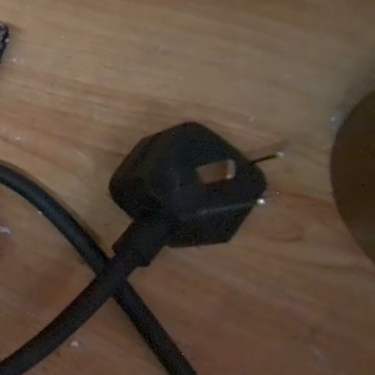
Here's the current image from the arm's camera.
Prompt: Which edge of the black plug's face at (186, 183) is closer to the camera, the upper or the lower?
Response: Lower

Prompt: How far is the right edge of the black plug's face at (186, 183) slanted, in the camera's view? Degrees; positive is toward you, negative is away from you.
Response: -39

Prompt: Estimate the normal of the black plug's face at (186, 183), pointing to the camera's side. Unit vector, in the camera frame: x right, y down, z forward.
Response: (0.62, -0.23, -0.75)

